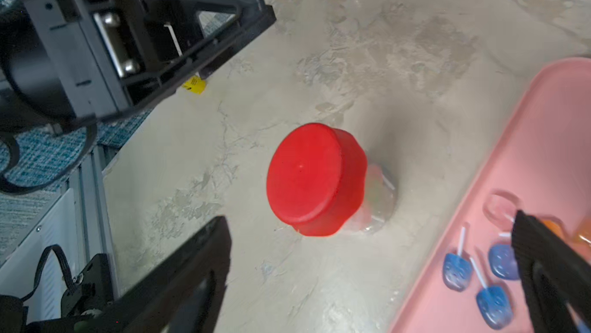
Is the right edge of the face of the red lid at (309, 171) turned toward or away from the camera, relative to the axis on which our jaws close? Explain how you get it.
Normal (right, down, forward): (-0.60, -0.21, -0.77)
Line between the fingertips: (0.97, 0.05, -0.25)
Result: toward the camera
